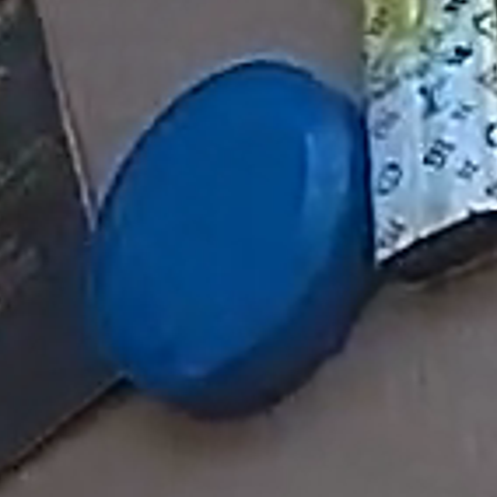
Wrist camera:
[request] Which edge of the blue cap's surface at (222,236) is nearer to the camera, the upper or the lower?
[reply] The lower edge
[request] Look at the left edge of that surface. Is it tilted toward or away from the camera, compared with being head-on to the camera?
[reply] Away
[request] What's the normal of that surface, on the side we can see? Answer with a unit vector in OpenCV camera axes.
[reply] [-0.65, -0.38, -0.66]
